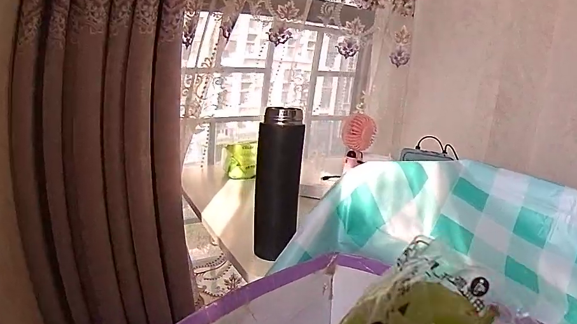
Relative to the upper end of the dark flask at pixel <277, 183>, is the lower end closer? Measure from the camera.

No.

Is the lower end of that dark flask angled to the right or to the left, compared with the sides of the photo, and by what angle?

3° to the left.

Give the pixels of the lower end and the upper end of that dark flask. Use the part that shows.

<275, 261> and <283, 106>

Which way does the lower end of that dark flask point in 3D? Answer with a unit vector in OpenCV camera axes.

[-0.05, 0.98, 0.17]

